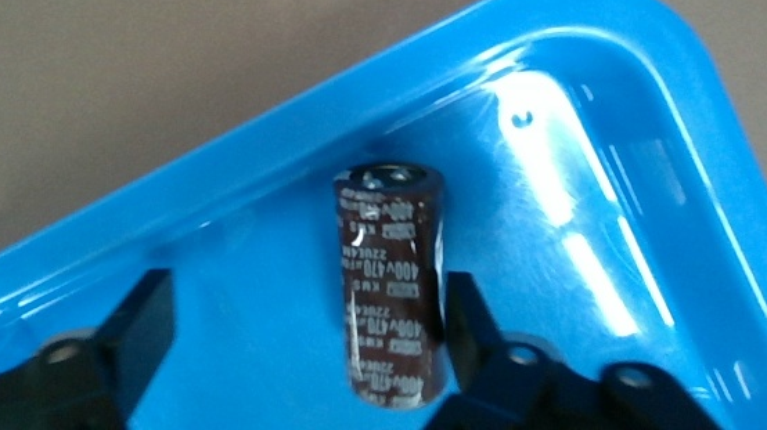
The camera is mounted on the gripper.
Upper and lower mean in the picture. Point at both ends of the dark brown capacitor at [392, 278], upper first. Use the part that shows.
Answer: [387, 164] and [397, 408]
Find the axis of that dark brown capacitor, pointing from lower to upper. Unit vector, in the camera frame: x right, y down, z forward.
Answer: [-0.03, -0.93, -0.35]
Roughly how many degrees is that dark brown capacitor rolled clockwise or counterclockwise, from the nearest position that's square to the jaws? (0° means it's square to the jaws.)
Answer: 2 deg counterclockwise
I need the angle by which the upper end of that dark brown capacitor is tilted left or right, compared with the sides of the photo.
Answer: 2 deg left
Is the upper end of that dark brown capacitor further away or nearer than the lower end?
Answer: nearer
